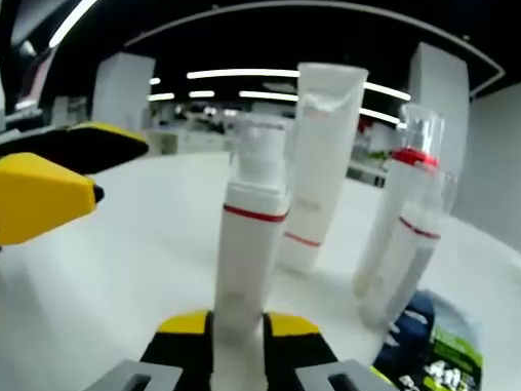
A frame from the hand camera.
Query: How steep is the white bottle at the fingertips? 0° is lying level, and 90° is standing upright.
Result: 86 degrees.
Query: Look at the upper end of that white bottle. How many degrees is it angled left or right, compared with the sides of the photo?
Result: Right by 9 degrees.
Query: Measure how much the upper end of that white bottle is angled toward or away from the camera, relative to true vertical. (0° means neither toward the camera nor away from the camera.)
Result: Away by 4 degrees.
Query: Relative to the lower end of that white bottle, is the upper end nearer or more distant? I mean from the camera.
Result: Nearer.
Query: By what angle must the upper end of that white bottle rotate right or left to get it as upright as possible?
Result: 0 degrees.
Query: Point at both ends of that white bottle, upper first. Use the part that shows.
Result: <268, 115> and <232, 336>
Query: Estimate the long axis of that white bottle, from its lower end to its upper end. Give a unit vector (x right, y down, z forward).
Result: (0.15, -0.96, -0.21)
